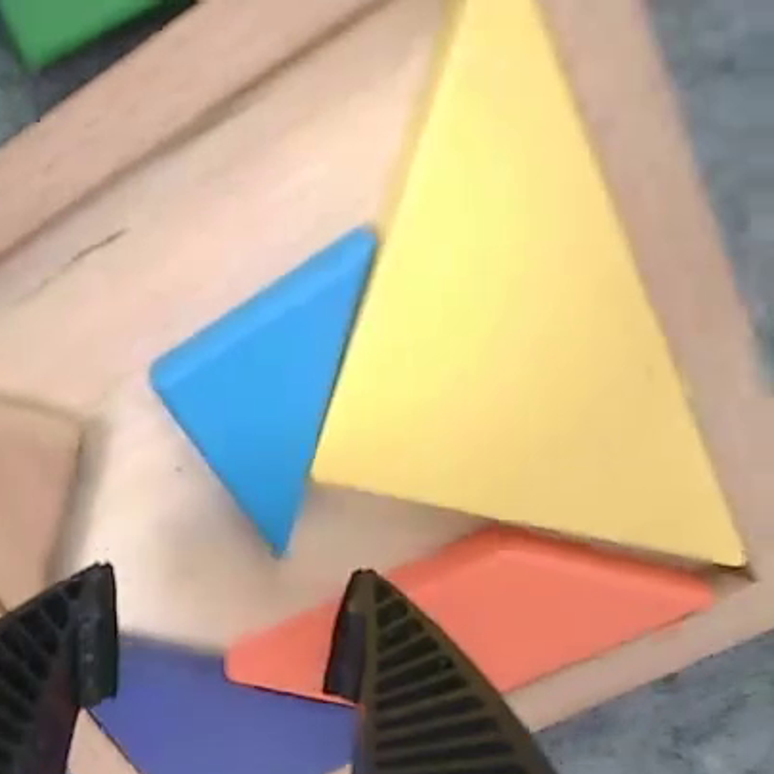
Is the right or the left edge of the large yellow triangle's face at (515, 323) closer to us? the left edge
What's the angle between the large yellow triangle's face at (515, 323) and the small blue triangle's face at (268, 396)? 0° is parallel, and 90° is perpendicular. 1 degree
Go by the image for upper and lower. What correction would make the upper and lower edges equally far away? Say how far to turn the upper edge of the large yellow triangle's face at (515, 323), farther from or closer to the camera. turn it 19 degrees farther from the camera
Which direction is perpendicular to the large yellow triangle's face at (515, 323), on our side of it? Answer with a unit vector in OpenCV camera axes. (0.20, 0.36, -0.91)
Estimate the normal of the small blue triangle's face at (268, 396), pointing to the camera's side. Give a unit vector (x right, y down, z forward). (0.21, 0.37, -0.91)
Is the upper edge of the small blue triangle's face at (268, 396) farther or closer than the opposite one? closer
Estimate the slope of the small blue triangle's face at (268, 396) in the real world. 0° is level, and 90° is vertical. 3 degrees
